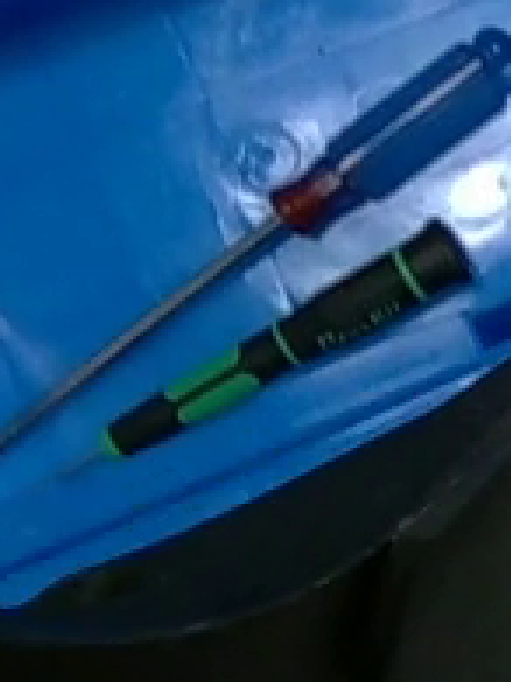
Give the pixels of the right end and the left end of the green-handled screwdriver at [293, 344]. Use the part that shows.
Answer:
[463, 247] and [104, 451]
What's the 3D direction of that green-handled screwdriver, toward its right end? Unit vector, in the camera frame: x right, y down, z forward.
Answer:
x=0.83, y=-0.50, z=-0.24
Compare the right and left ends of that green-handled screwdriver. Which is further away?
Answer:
Left.
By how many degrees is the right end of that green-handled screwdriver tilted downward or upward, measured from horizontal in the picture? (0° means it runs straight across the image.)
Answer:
30° up.
